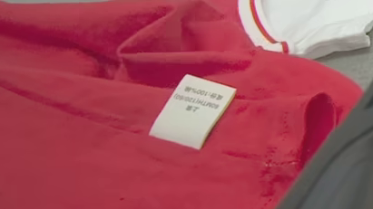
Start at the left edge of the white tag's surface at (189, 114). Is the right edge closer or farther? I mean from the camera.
closer
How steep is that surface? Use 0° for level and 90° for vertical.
42°
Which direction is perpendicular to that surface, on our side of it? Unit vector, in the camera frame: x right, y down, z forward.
[-0.54, -0.13, -0.83]
